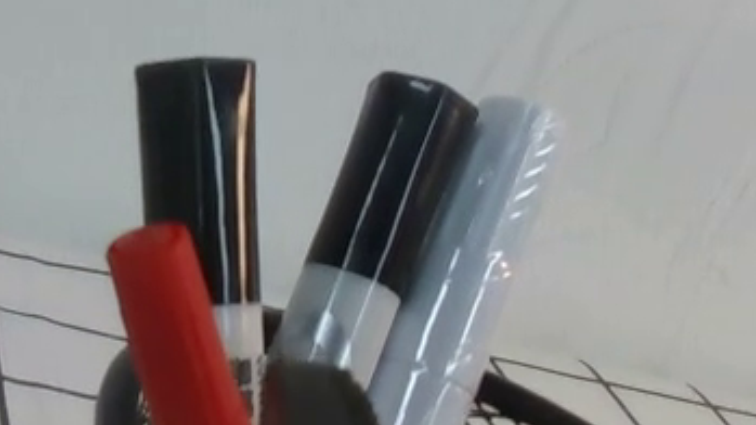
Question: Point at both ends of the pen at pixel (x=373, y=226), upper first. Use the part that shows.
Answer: (x=432, y=81) and (x=315, y=368)

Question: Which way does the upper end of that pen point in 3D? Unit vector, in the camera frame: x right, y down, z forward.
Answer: [0.36, -0.91, 0.19]

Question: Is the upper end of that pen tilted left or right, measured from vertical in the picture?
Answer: right

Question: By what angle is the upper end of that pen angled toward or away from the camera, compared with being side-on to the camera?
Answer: away from the camera by 10 degrees

